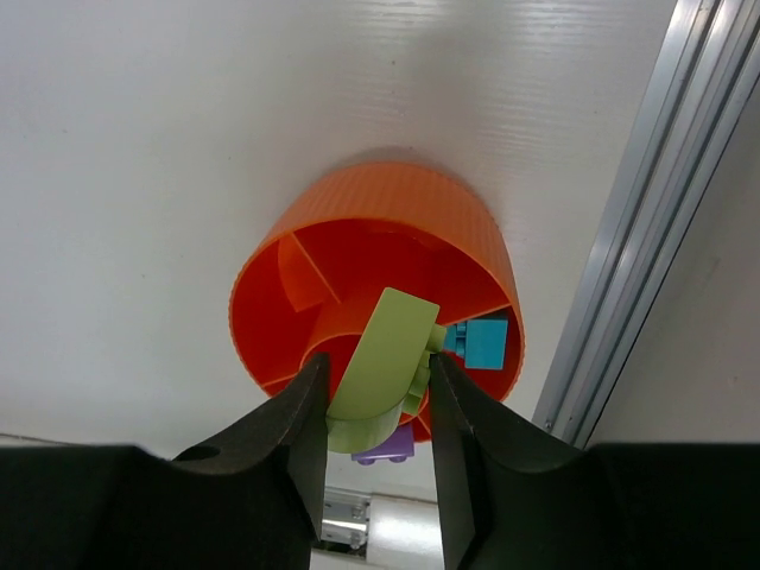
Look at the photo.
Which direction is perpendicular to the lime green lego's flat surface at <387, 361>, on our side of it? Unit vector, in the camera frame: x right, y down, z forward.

(0.11, -0.63, -0.77)

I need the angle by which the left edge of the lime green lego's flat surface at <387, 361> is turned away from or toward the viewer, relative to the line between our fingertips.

7 deg toward the viewer

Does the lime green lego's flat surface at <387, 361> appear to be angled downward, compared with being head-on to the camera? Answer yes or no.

No

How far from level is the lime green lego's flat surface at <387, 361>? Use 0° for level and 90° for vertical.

74 deg

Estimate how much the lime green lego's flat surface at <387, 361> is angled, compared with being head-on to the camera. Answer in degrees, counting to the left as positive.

-8

